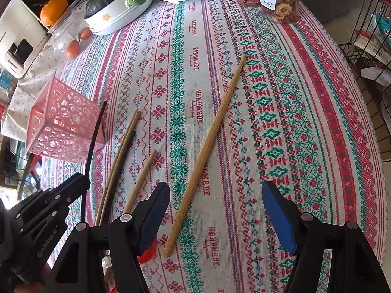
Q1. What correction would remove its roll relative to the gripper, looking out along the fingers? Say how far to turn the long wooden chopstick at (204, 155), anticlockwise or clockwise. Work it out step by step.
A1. Ends: upper (245, 54); lower (165, 256)
Axis, lower to upper (right, down, forward): [0.38, -0.92, 0.12]
Fingers: [0.12, -0.29, 0.95]
Result: Turn it 23 degrees anticlockwise.

